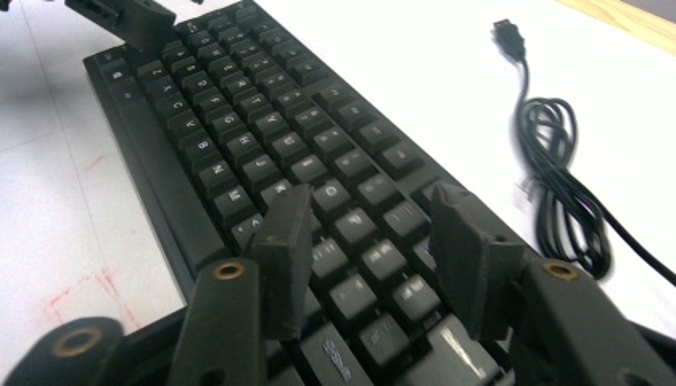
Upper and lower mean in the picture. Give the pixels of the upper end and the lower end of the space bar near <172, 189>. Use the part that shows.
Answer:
<130, 102> and <211, 267>
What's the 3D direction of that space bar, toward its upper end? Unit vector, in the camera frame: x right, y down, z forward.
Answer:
[-0.56, -0.67, 0.49]
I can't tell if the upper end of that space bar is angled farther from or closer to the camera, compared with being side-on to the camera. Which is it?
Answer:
farther
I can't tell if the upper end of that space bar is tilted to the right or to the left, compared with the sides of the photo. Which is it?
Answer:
left
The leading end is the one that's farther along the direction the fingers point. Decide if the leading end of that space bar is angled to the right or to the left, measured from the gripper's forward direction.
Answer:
left
